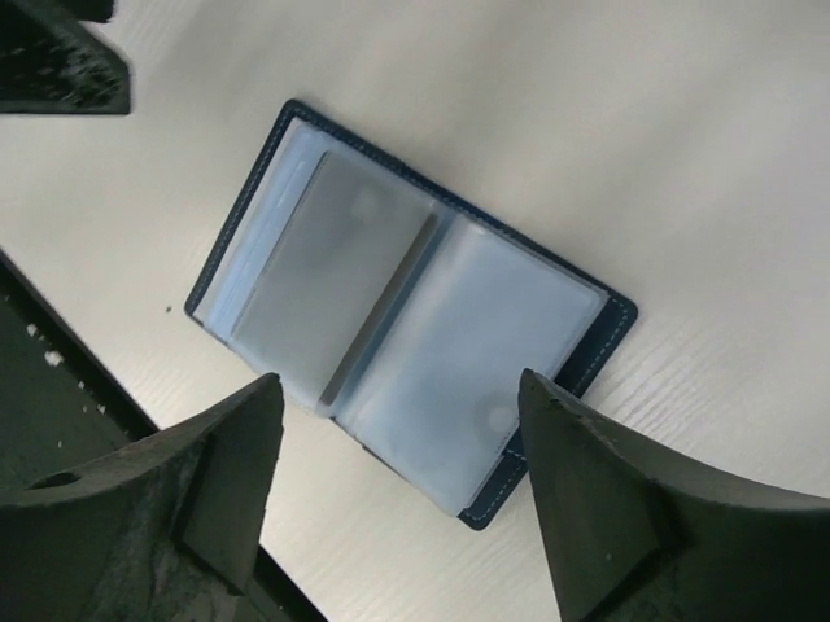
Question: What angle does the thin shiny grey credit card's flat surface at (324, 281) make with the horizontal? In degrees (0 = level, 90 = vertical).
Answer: 3 degrees

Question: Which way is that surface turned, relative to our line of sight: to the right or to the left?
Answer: To the left

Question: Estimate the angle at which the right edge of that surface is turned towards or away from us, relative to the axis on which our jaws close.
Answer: 18 degrees towards us

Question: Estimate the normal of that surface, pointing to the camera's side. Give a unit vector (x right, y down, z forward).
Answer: (-0.30, 0.05, -0.95)

